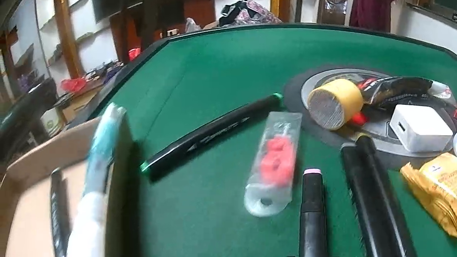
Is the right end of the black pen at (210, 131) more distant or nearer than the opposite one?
More distant.
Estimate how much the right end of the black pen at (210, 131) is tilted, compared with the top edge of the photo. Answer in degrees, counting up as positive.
29
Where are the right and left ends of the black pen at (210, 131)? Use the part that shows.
(282, 95) and (143, 174)
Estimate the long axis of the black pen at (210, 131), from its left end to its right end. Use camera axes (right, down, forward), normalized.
x=0.82, y=-0.43, z=0.37
